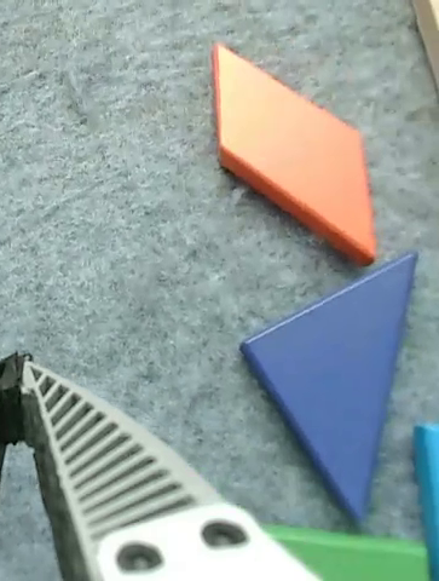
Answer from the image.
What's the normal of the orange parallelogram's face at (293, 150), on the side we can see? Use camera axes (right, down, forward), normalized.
x=0.05, y=-0.24, z=-0.97
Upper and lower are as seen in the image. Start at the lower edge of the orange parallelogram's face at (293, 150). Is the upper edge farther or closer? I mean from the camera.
farther
